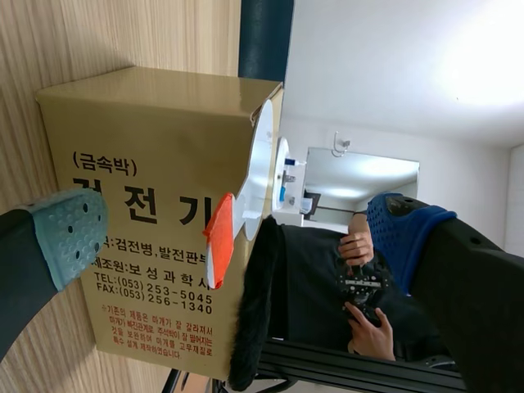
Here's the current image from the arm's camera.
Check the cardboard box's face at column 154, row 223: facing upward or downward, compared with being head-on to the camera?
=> Down.
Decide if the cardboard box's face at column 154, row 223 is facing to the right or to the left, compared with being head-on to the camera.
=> Left.
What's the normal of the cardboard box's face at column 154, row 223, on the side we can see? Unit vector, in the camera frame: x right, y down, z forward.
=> (-0.20, 0.44, -0.88)
